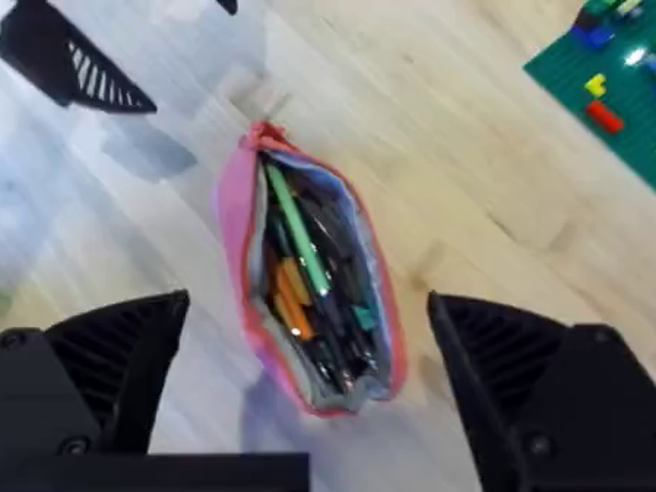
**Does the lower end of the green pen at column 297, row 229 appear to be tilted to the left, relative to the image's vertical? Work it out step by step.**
Ends: lower column 325, row 295; upper column 269, row 162
Result: Nope

